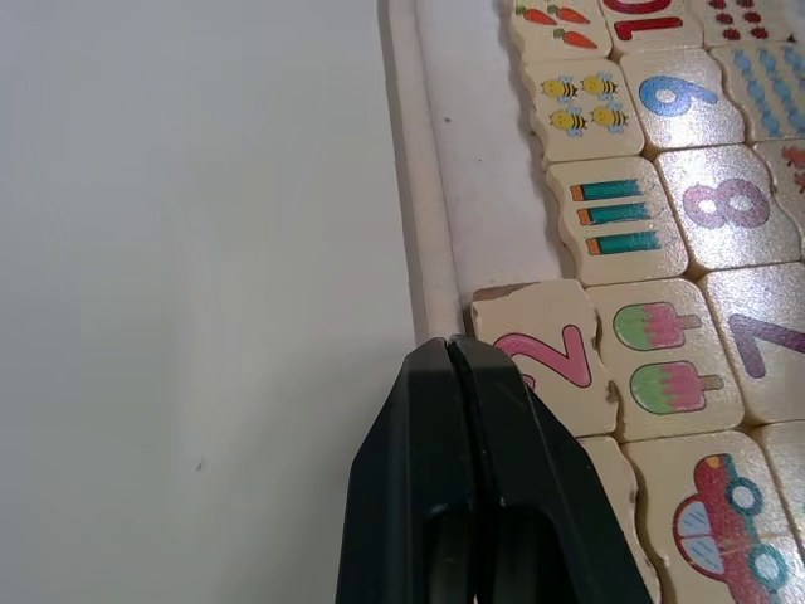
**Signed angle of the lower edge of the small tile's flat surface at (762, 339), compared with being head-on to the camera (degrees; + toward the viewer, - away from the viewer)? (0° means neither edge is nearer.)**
22

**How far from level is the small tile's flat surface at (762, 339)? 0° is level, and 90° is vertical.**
2°.

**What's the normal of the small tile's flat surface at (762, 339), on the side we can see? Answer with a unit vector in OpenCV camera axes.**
(-0.04, -0.37, -0.93)

